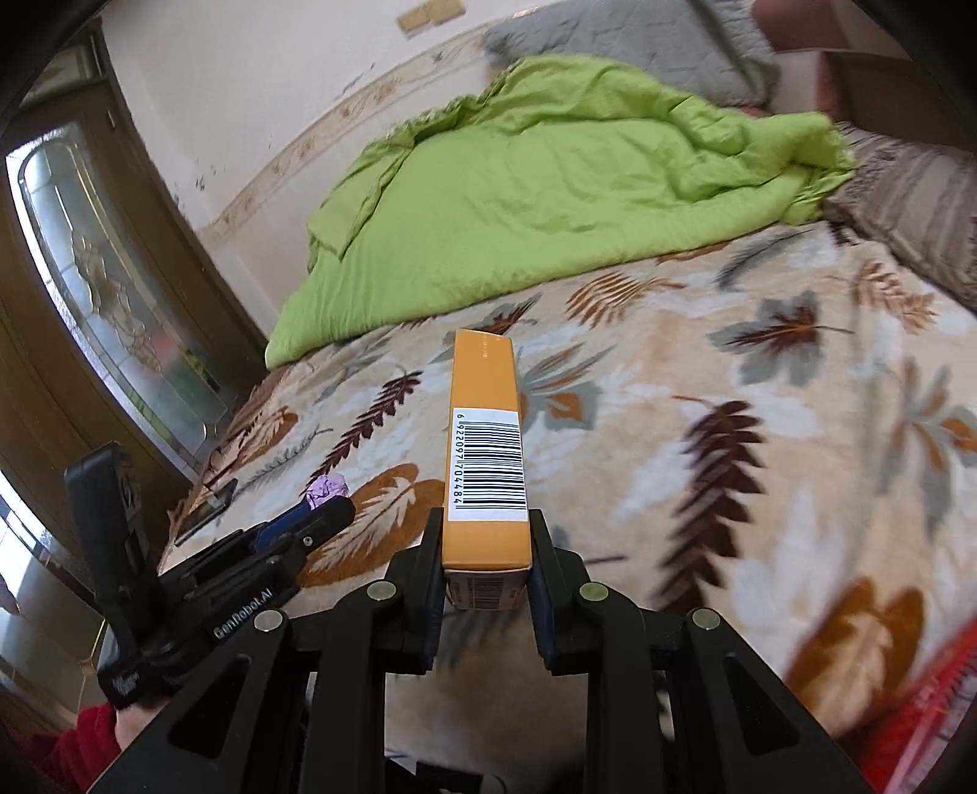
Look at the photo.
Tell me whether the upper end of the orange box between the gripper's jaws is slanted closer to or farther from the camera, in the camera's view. Farther.
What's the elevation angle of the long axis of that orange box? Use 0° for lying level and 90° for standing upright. 14°.
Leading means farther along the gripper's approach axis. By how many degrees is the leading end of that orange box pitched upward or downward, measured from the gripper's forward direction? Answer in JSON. {"direction": "up", "degrees": 39}
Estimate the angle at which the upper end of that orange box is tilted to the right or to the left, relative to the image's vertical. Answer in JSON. {"direction": "none", "degrees": 0}
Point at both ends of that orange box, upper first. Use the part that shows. x=487, y=330 and x=485, y=609
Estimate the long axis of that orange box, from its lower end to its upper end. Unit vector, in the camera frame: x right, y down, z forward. x=0.00, y=-0.76, z=0.65
